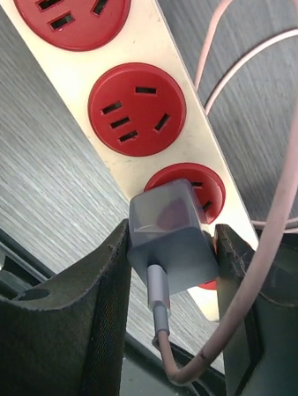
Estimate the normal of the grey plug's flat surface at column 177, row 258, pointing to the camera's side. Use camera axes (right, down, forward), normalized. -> (0.04, 0.52, -0.86)
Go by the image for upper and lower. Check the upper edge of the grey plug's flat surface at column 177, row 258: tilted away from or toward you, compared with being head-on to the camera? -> Toward
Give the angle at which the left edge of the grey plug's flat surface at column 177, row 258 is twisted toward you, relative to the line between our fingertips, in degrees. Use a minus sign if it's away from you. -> 7
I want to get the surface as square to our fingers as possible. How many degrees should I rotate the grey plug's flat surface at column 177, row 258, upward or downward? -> Turn it 21 degrees down
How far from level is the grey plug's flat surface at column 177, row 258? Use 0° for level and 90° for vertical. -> 8 degrees
